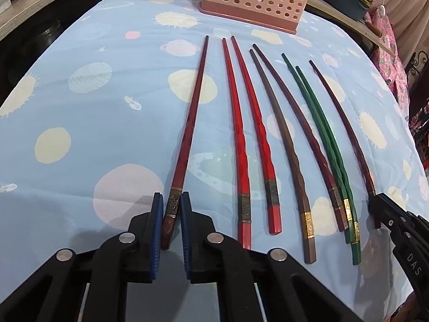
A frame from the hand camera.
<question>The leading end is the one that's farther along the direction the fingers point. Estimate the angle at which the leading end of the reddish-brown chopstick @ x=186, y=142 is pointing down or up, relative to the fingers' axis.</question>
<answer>44° up</answer>
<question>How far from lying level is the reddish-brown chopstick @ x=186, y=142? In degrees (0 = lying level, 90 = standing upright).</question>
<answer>0°</answer>
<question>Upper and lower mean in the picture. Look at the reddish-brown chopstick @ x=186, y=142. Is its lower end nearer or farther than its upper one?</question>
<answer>nearer</answer>
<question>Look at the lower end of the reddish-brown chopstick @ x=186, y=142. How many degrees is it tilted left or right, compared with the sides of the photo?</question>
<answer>12° left</answer>
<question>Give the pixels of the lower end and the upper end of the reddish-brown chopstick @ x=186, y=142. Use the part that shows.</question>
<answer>x=162, y=249 and x=207, y=35</answer>
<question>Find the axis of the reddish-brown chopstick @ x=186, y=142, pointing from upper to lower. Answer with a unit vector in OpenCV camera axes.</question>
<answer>x=-0.11, y=0.87, z=-0.47</answer>
